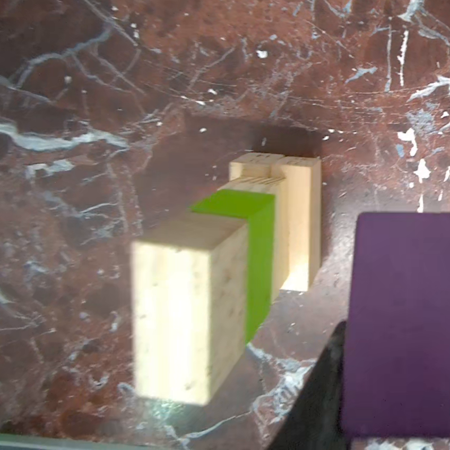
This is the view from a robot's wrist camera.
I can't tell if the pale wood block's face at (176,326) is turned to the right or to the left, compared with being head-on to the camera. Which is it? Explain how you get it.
Normal (right, down, forward): x=-0.48, y=0.35, z=-0.81
Result: Left

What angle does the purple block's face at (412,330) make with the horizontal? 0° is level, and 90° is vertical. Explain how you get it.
Normal (right, down, forward): x=-0.37, y=-0.43, z=-0.83
Up: x=-0.49, y=0.35, z=-0.80
Result: 46°

